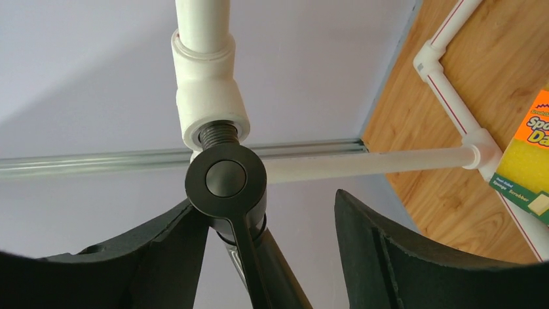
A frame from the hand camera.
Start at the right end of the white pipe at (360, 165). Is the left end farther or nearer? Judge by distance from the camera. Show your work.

Ends: left (264, 173); right (476, 155)
Axis, right to left (right, down, forward): (-0.96, 0.06, -0.26)
Result: nearer

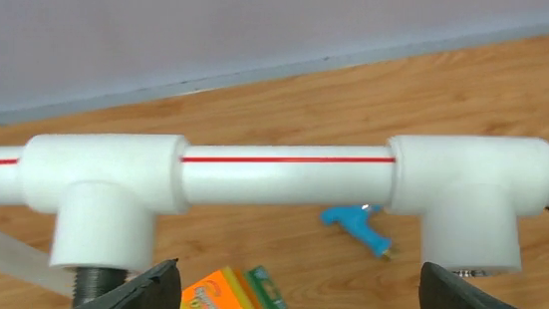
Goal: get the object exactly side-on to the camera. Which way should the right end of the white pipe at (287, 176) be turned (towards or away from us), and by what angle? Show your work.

Ends: right (392, 177); left (180, 176)
Axis, left to right (right, down, forward): (1.00, 0.00, -0.09)
Result: turn it away from us by 3 degrees

